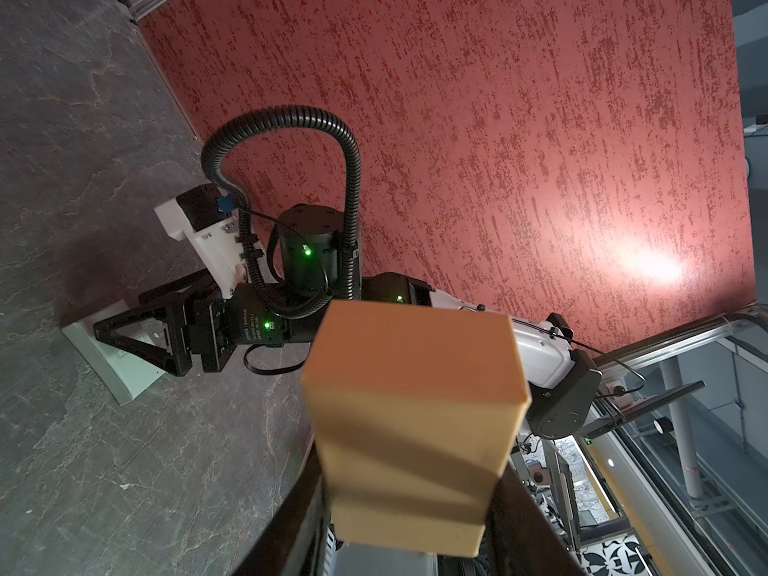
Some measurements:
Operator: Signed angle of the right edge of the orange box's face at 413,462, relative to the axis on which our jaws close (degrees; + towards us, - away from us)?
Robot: 5
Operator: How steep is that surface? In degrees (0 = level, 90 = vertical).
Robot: 82 degrees
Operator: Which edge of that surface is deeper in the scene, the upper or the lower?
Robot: Lower
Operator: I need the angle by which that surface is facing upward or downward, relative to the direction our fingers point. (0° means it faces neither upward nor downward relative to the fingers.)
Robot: Down by 4 degrees
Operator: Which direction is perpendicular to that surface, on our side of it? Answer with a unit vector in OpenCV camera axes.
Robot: (-0.14, 0.52, -0.84)
